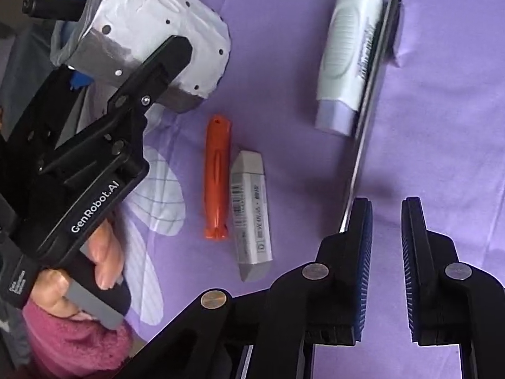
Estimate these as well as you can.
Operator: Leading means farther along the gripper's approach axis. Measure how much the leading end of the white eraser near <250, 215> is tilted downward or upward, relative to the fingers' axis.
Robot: 62° up.
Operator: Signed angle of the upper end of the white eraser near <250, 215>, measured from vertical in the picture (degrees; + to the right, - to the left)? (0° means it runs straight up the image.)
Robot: -6
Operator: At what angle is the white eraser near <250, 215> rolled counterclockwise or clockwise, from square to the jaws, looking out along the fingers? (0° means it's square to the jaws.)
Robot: 8° CCW.
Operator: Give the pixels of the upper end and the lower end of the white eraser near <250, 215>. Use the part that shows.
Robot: <245, 150> and <258, 280>
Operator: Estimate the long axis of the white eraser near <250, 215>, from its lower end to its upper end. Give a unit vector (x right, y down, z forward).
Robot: x=-0.06, y=-1.00, z=0.06
